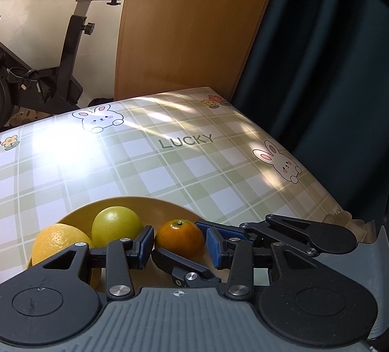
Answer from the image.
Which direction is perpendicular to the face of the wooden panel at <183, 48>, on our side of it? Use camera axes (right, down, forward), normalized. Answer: [0.11, 0.76, -0.64]
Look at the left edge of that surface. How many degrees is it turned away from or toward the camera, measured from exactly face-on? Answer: 4° toward
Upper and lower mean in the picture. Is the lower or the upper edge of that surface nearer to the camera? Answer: Upper
